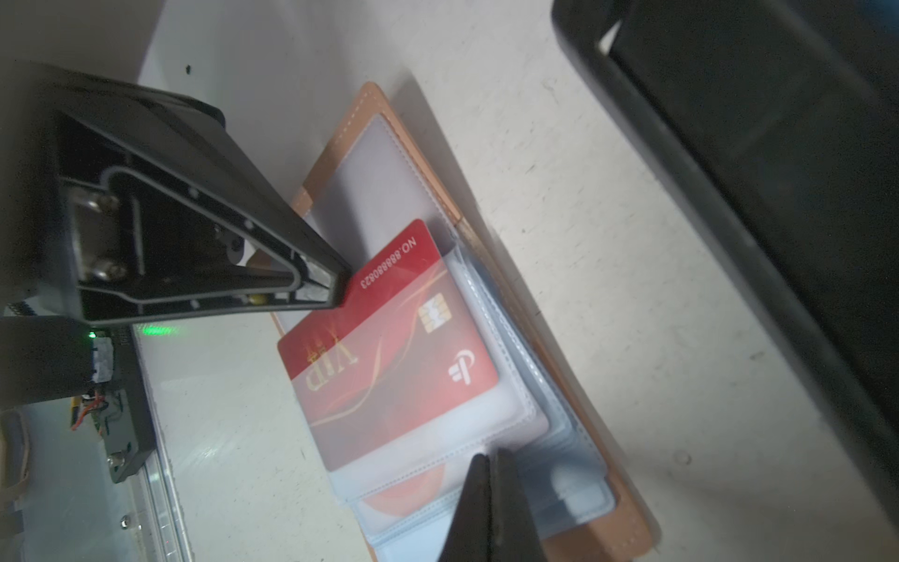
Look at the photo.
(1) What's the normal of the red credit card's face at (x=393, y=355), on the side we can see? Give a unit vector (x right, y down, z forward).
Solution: [-0.48, -0.02, -0.88]
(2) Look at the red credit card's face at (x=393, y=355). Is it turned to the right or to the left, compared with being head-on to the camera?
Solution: left
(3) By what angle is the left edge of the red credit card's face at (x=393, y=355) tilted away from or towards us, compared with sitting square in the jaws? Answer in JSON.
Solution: {"direction": "away", "degrees": 26}
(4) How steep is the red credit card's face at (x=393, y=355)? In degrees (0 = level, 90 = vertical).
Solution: 3 degrees
